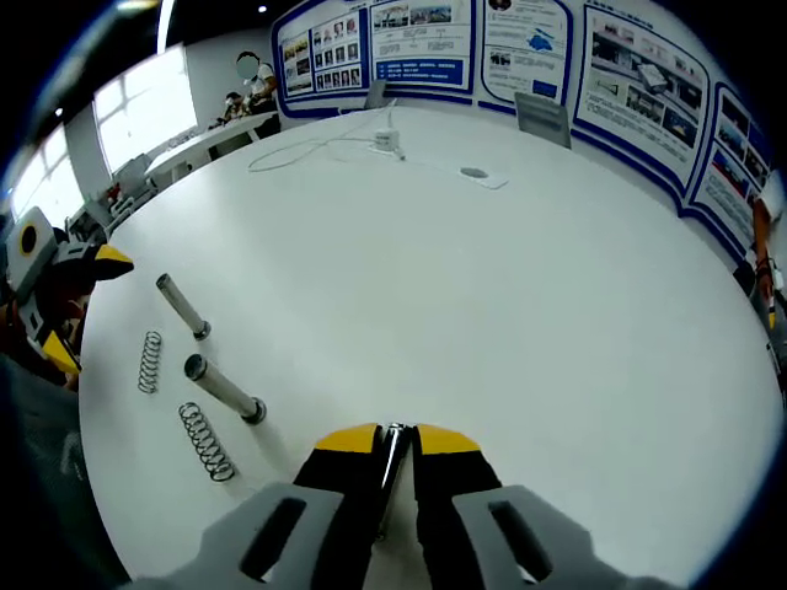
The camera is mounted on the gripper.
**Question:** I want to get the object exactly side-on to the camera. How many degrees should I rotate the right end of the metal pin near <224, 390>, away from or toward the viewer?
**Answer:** turn it 51 degrees toward the viewer

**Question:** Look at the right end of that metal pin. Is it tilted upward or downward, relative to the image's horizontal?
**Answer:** downward

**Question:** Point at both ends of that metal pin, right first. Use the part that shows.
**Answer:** <263, 419> and <187, 358>

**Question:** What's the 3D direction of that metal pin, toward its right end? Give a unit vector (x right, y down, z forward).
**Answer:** [0.01, 0.68, 0.73]

